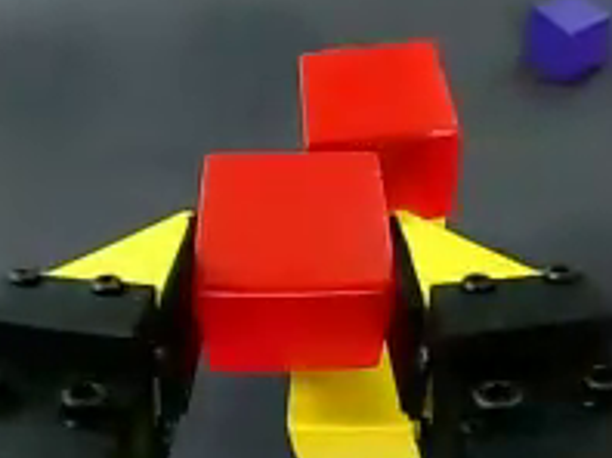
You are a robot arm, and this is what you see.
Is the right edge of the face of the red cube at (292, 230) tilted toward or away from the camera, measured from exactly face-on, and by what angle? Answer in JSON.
{"direction": "toward", "degrees": 2}

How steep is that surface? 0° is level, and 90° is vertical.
4°

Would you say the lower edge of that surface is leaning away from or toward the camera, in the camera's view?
toward

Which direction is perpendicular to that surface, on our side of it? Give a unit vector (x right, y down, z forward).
[-0.01, -0.61, -0.79]

